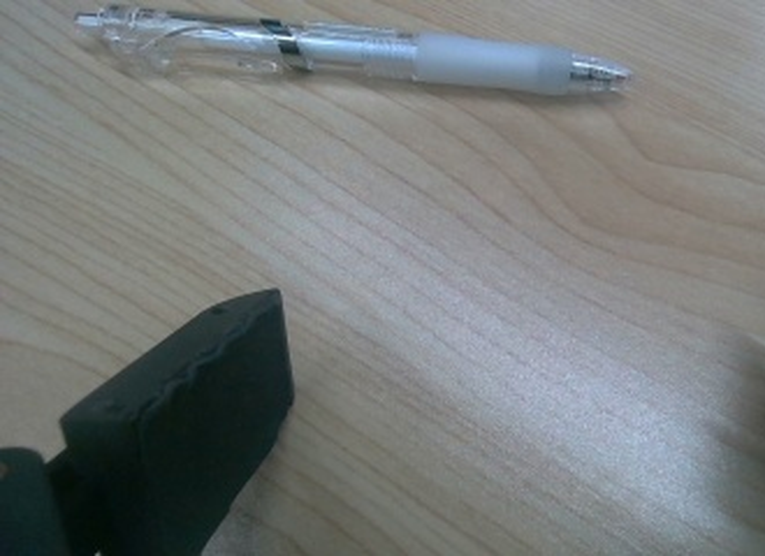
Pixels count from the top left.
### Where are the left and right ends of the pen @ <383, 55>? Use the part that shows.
<78, 31> and <630, 75>

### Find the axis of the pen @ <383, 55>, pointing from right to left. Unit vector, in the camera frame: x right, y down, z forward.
[-0.95, -0.11, 0.28]

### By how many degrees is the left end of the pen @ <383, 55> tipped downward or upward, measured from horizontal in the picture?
upward by 5°

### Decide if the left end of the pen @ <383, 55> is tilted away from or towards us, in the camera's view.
away from us

